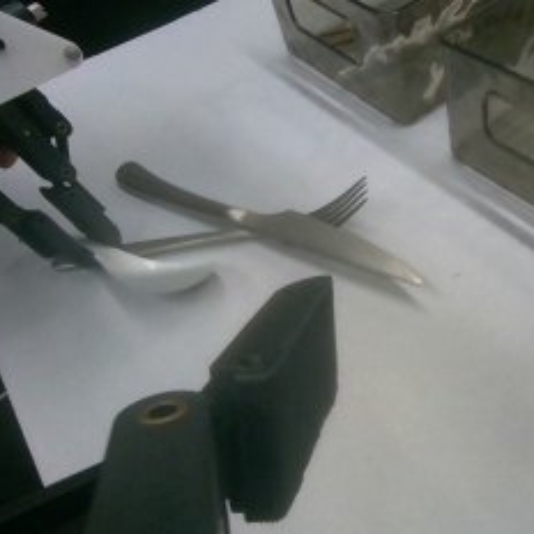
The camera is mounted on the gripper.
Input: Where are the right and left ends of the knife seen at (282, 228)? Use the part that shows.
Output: (423, 270) and (114, 178)
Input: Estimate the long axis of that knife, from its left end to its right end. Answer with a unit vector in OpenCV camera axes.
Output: [0.74, 0.26, -0.62]
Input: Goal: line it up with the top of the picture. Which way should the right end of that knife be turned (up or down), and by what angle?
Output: Turn it 17° up
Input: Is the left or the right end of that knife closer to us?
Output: The right end
